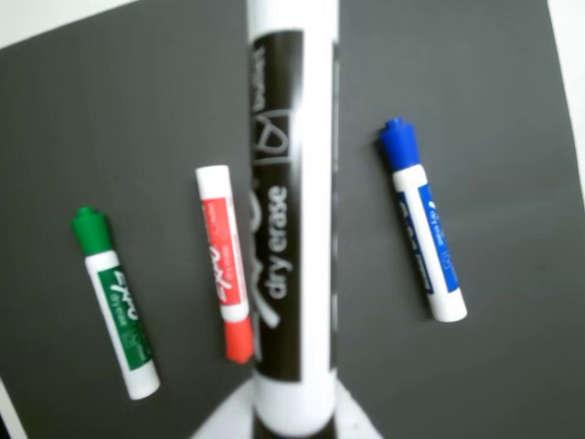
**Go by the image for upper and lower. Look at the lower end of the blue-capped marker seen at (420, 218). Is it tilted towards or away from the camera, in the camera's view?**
Away from the camera.

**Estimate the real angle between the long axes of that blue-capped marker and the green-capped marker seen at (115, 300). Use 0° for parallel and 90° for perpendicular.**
2°.

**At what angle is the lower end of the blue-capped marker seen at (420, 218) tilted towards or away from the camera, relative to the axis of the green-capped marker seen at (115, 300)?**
1° away from the camera.

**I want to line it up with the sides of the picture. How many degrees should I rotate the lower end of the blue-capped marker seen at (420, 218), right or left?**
Turn it 16° left.

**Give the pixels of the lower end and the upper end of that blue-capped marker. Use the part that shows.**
(449, 322) and (392, 119)

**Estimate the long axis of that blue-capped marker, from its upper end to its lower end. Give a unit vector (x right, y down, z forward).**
x=0.30, y=0.95, z=0.08

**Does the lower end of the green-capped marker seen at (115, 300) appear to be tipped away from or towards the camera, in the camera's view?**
Away from the camera.

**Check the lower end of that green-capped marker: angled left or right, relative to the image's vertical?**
Right.

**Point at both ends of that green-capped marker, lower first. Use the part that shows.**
(149, 395) and (83, 207)

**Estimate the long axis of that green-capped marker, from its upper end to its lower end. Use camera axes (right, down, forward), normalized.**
x=0.27, y=0.96, z=0.08

